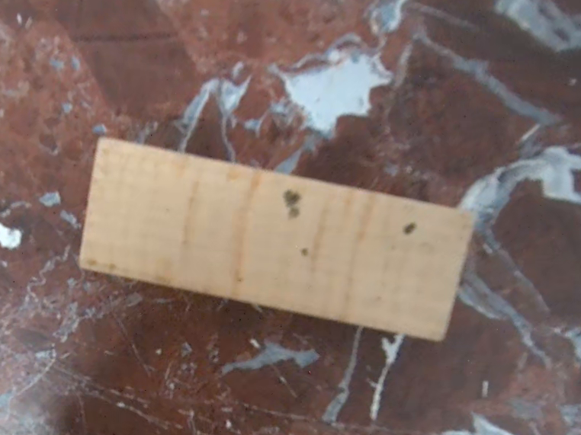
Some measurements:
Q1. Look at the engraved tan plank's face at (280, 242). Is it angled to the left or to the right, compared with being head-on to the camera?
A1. Right.

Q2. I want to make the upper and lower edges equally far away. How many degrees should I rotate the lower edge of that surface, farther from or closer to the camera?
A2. Turn it closer to the camera by 3 degrees.

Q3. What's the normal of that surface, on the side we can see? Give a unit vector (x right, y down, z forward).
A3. x=0.20, y=0.00, z=-0.98

